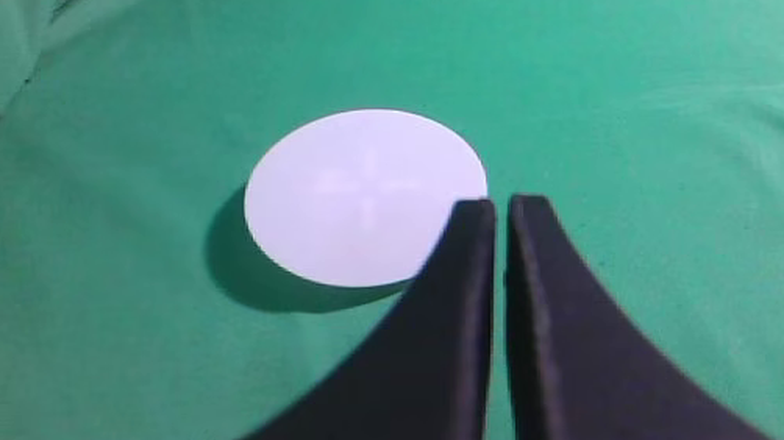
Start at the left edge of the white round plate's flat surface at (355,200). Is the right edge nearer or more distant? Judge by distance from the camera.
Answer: nearer
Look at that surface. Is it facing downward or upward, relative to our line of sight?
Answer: upward
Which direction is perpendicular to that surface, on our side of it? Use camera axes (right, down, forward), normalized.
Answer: x=-0.08, y=-0.67, z=-0.74
